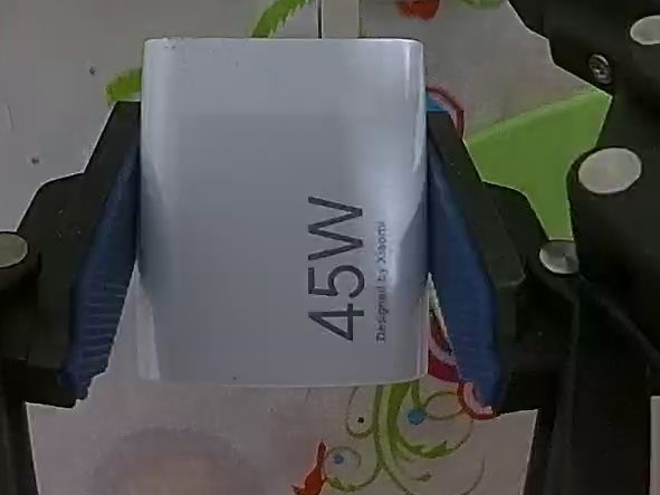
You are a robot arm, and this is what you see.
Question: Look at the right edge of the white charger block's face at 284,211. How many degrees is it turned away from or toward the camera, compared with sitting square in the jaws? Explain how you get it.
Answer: Normal (right, down, forward): [0.07, 0.13, -0.99]
Line between the fingertips: [1.00, -0.02, 0.09]
Result: 1° toward the camera.

